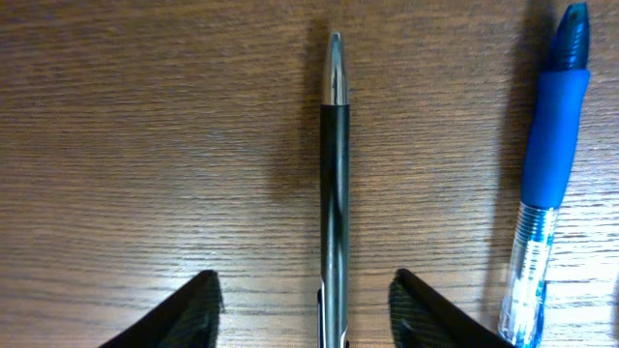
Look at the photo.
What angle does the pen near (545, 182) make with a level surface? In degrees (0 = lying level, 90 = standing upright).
1°
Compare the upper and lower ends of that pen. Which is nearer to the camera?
the upper end
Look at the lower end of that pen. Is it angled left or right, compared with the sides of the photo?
left
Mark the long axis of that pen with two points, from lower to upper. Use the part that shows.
(516, 346) and (576, 4)
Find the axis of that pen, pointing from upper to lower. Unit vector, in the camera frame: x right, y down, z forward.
(0.09, 0.94, 0.34)
